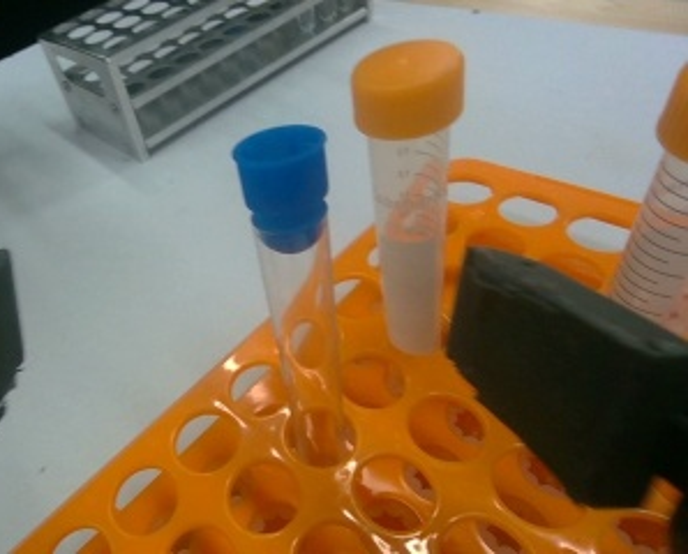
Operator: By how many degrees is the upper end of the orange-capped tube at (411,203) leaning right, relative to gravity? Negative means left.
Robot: -5
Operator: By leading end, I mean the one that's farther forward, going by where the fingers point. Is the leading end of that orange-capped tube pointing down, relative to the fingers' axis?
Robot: Yes
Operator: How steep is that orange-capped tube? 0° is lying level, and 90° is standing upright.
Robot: 85°
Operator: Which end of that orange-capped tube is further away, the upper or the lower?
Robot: Lower
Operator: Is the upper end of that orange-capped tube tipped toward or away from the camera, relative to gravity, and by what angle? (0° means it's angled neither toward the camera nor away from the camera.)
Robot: 0°
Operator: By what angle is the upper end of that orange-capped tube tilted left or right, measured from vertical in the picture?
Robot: Left by 1°
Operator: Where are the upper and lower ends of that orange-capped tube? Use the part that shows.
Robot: (408,42) and (413,354)
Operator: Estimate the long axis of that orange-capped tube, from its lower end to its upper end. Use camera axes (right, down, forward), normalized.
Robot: x=-0.10, y=-0.69, z=-0.72
